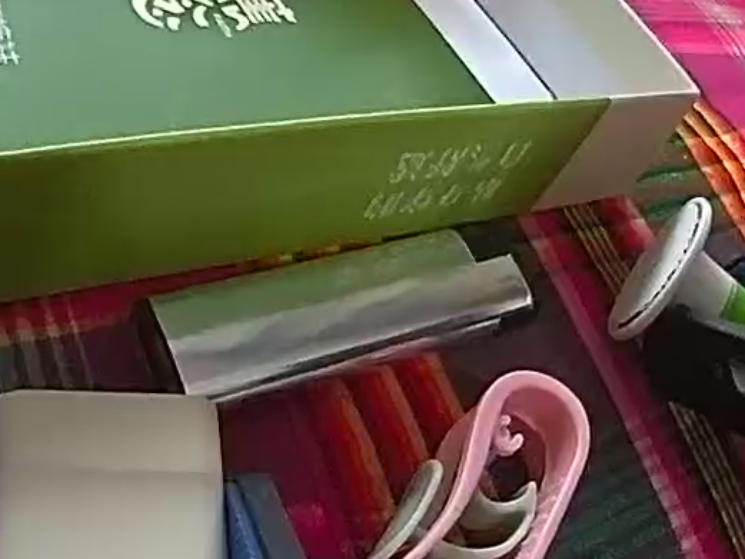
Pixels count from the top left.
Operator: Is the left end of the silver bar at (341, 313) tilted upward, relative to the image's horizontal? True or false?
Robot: false
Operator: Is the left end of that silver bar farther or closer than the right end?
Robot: closer
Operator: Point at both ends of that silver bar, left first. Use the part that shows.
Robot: (157, 358) and (525, 264)
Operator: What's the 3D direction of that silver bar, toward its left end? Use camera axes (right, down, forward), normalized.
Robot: (-0.82, 0.19, -0.54)
